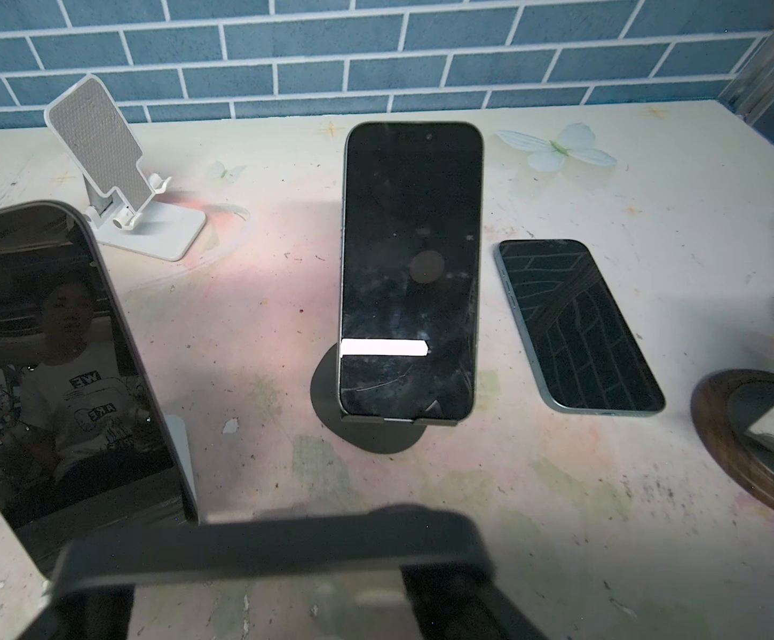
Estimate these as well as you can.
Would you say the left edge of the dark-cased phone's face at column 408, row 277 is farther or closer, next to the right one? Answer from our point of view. Closer.
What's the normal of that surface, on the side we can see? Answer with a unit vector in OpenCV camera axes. [0.25, -0.05, -0.97]
